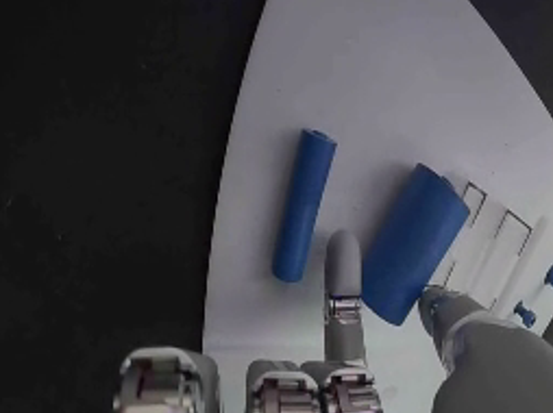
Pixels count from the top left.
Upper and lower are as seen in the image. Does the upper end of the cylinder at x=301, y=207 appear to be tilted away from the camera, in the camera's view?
No.
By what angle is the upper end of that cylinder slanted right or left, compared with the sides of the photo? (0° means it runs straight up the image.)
Right by 12 deg.
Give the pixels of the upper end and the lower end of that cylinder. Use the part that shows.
x=319, y=131 and x=286, y=282
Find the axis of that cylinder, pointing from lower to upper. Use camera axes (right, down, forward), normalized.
[0.21, -0.93, -0.31]
